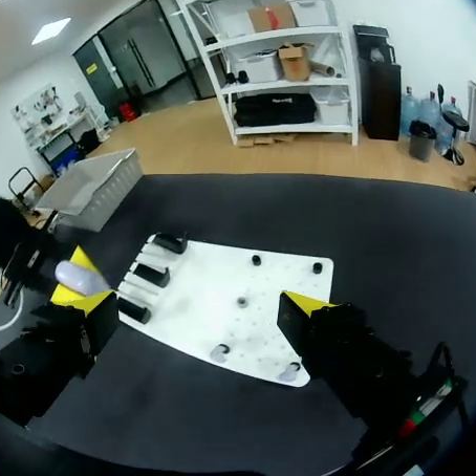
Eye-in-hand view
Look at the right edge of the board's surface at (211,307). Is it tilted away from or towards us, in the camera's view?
towards
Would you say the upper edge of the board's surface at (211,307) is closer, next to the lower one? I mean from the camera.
no
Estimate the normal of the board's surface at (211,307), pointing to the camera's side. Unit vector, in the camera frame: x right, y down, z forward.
x=-0.22, y=-0.60, z=-0.77
